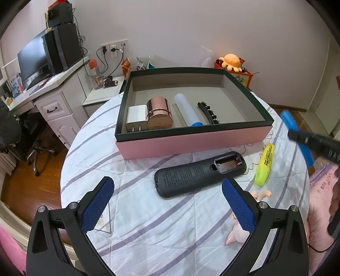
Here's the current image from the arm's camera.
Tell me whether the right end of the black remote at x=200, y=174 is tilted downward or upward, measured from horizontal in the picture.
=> up
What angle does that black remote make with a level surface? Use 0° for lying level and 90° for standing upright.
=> 2 degrees
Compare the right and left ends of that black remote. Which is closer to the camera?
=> left
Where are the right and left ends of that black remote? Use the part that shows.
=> x=244, y=158 and x=155, y=187
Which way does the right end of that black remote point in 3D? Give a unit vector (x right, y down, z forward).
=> [0.96, -0.21, 0.17]
